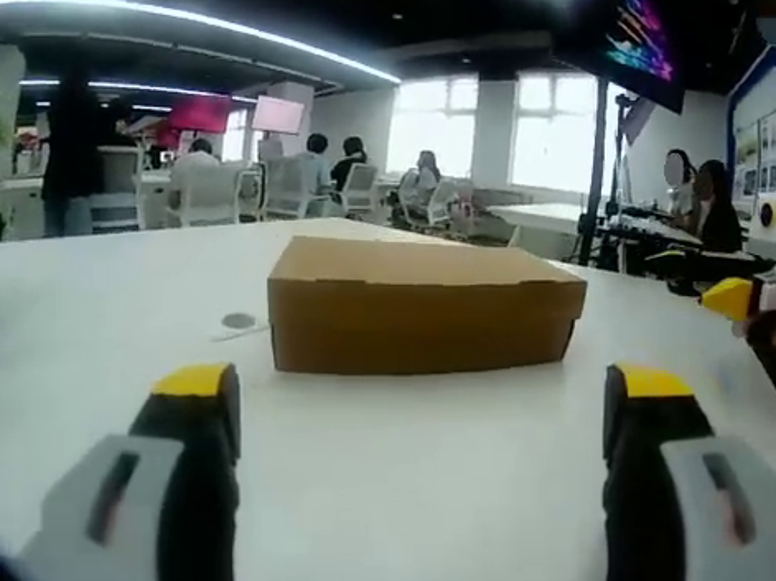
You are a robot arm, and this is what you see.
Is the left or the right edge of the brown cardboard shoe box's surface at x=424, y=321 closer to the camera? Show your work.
Normal (right, down, forward): (0.12, 0.42, -0.90)
Result: the left edge

